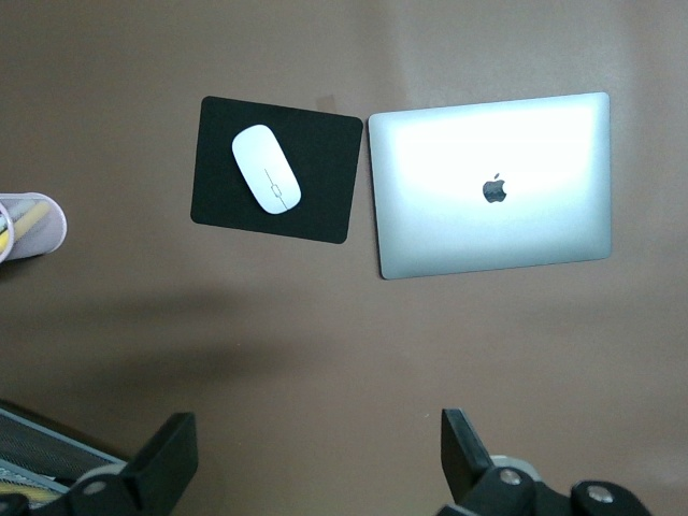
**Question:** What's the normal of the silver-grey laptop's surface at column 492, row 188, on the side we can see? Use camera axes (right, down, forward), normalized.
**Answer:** [-0.01, 0.13, -0.99]

